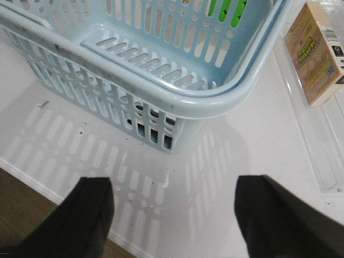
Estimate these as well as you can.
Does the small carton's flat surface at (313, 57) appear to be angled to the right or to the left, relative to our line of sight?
Left.
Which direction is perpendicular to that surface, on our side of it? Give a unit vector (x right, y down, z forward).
(-0.99, 0.02, -0.13)
